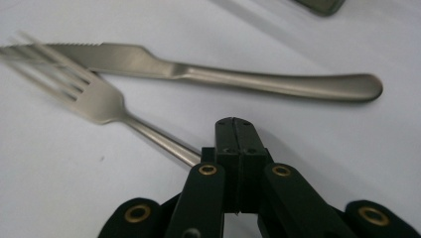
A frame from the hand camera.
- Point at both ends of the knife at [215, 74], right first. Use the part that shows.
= [379, 98] and [48, 50]
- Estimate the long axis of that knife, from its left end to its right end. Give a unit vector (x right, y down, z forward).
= [0.98, 0.17, -0.12]
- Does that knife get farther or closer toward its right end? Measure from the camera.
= closer
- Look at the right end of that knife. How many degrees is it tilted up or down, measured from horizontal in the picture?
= 8 degrees down
